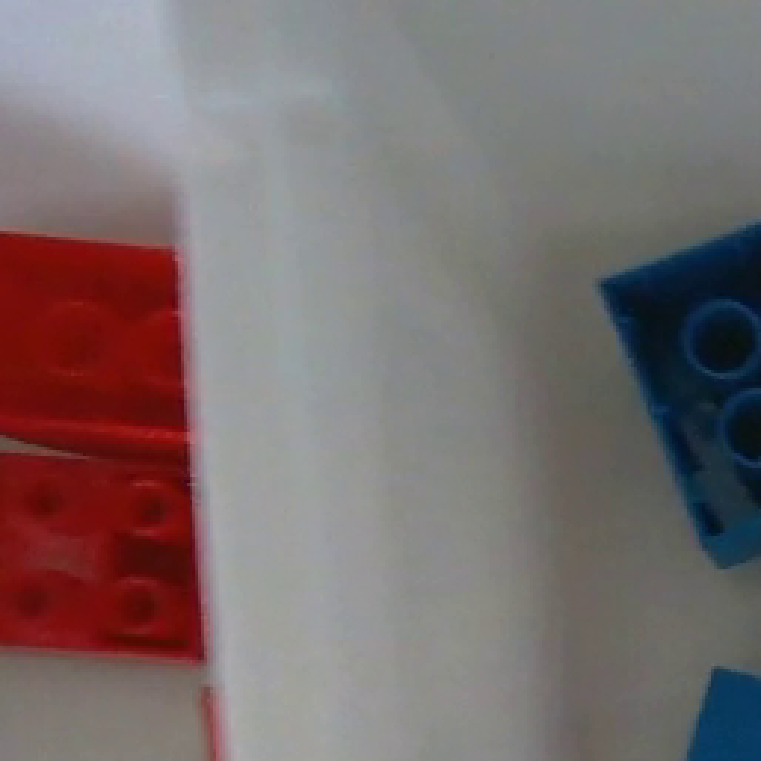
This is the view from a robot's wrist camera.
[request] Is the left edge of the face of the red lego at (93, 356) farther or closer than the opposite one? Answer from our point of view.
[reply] farther
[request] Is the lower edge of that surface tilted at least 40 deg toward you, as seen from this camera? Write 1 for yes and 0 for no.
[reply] 0
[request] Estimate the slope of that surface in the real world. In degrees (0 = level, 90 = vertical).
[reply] 2 deg
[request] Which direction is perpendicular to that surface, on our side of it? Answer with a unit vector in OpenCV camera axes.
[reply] (-0.35, -0.31, -0.89)
